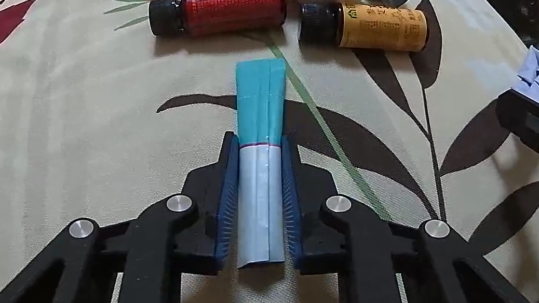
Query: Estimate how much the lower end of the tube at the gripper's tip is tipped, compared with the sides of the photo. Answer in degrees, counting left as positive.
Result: 0
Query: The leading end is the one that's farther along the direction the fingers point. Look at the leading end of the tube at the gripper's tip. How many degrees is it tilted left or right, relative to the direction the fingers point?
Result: 0°
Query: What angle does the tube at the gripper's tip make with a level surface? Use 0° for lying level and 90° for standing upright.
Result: 1°
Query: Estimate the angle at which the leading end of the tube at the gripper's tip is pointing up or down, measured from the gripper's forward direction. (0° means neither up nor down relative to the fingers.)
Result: 32° up
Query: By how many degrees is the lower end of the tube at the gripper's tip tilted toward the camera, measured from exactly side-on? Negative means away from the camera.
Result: 28
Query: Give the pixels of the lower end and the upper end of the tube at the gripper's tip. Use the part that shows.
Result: <260, 267> and <260, 59>
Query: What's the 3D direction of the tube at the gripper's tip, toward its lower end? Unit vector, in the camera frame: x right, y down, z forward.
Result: x=0.01, y=0.89, z=-0.45
